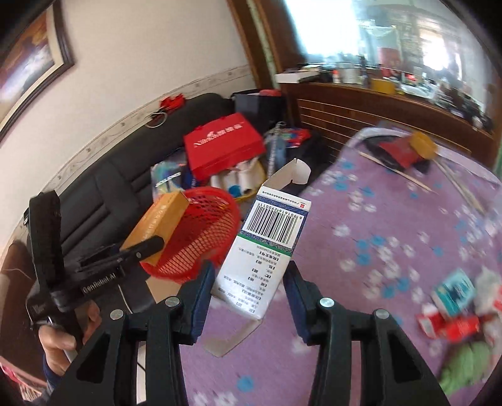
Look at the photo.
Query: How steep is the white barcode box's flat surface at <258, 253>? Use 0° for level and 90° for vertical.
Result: 20 degrees
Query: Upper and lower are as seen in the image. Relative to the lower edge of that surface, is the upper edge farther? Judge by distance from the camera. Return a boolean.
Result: true
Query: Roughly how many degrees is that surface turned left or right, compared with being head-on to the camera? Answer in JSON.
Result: {"direction": "left", "degrees": 7}
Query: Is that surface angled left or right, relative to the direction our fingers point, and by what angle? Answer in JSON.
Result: {"direction": "left", "degrees": 13}
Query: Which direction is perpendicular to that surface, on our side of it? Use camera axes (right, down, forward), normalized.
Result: (-0.16, -0.45, -0.88)
